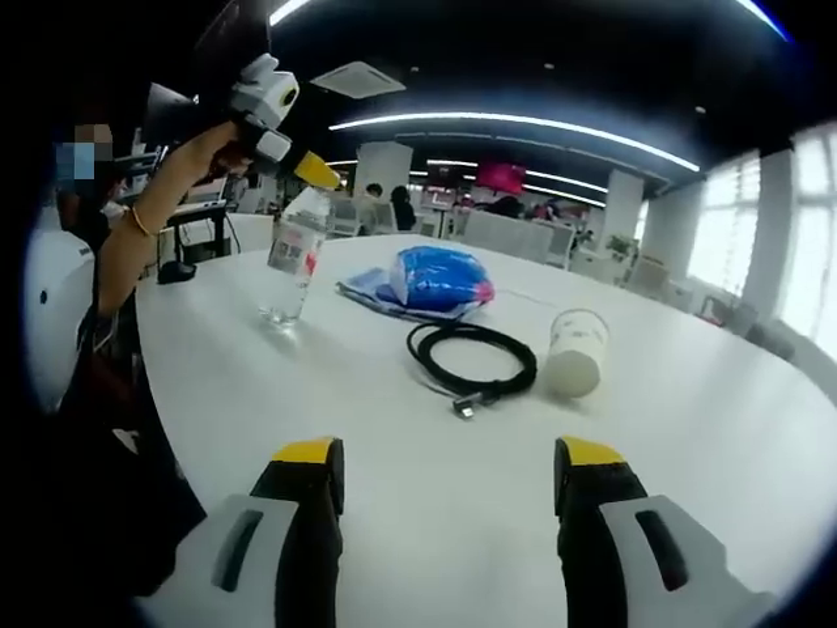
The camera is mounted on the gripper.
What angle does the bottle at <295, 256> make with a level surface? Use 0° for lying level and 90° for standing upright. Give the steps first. Ends: lower <281, 325>; upper <316, 188>
Axis, upper to lower (right, down, forward): x=-0.34, y=0.90, z=0.28
Up: x=0.13, y=-0.92, z=-0.37
Result: 77 degrees.
